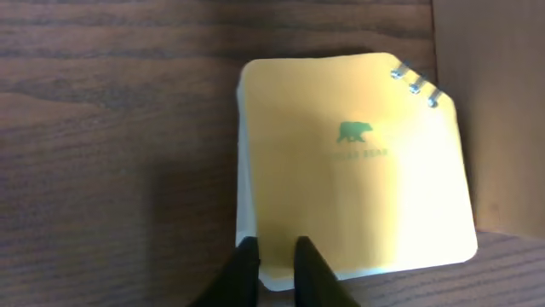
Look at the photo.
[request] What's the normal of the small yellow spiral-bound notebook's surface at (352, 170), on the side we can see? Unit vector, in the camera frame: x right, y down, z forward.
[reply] (0.07, -0.16, -0.98)
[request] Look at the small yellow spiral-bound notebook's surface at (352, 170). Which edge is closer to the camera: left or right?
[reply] The left edge.
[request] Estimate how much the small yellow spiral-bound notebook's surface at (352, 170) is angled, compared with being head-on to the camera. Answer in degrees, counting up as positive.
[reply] 6
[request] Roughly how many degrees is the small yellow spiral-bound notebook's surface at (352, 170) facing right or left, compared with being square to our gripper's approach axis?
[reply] 5 degrees right.
